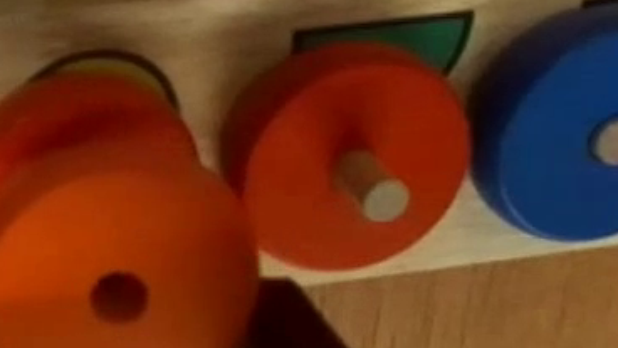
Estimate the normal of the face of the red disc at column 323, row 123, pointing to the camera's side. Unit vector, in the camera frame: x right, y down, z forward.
x=0.33, y=0.44, z=-0.84
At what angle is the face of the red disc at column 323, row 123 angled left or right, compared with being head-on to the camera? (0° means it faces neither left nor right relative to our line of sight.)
22 degrees right
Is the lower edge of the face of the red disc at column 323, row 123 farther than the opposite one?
yes
